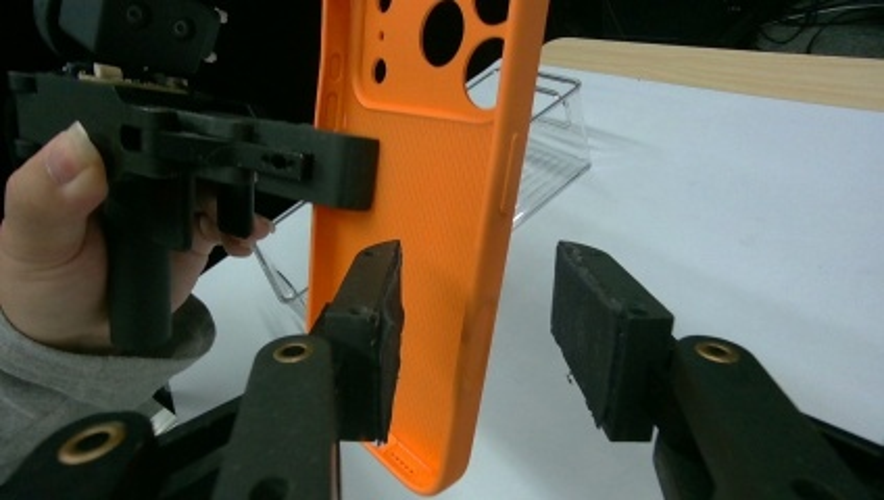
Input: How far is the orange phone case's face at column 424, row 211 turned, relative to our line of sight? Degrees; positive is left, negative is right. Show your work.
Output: Normal (right, down, forward): x=-0.65, y=0.09, z=-0.75
Result: 43
